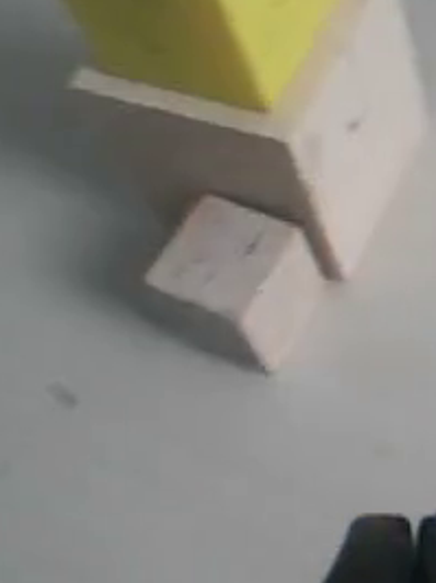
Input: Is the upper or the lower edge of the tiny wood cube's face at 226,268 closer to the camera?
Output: lower
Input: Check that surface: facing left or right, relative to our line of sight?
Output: left
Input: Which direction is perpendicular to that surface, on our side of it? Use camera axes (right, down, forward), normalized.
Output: (-0.31, -0.51, -0.80)
